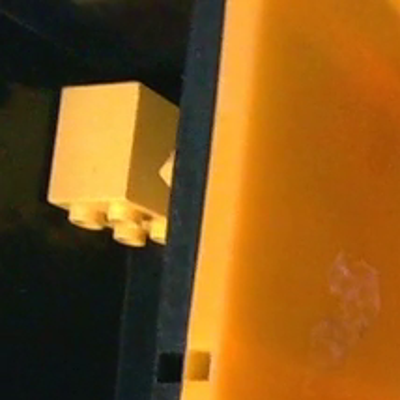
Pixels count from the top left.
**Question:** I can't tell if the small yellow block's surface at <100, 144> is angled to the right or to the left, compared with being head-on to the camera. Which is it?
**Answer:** to the left

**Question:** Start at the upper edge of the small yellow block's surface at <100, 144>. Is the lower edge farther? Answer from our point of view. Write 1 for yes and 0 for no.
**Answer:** 0

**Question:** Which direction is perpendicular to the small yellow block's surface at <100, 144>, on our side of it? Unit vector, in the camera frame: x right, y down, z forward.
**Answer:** x=-0.66, y=-0.32, z=-0.68

